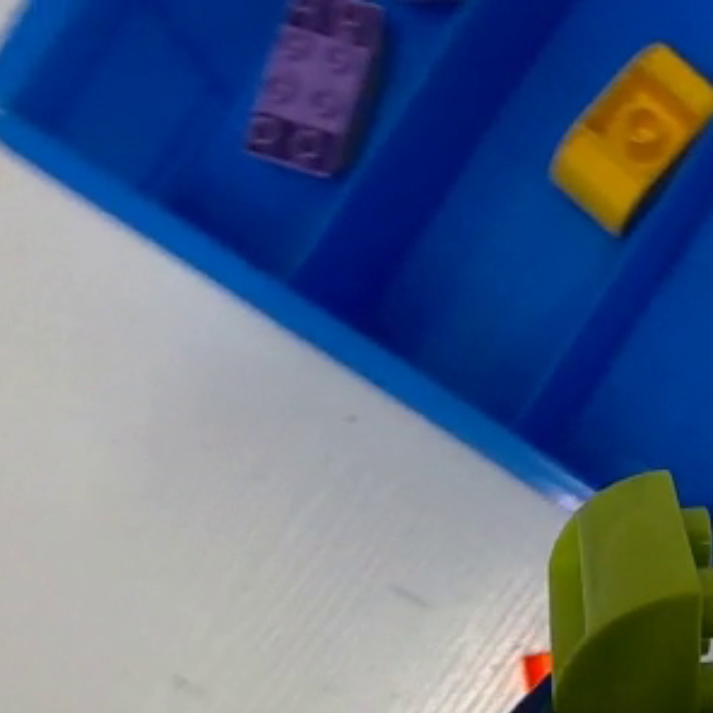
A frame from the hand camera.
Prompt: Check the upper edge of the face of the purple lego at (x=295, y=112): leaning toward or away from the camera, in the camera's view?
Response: Away.

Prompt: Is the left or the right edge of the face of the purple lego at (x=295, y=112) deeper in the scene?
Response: Left.

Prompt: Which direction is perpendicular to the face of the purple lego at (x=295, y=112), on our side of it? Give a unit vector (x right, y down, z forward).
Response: [-0.28, -0.23, -0.93]

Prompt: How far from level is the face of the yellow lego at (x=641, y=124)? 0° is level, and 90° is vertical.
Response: 3°.

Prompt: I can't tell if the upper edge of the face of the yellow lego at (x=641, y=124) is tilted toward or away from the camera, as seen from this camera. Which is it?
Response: Away.

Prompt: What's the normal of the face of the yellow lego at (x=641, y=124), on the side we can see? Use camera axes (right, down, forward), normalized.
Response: [-0.35, -0.22, -0.91]

